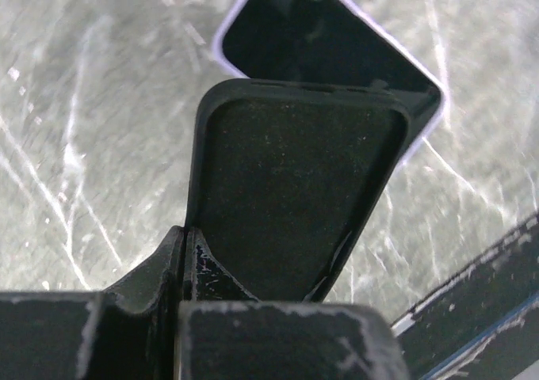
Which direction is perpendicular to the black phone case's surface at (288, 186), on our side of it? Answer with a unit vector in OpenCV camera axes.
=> [0.19, 0.63, -0.76]
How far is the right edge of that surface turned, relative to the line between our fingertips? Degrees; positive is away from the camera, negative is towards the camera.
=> 3
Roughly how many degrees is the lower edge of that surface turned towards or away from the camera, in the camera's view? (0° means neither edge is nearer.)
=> 40° away from the camera
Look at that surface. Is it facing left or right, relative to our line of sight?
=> right
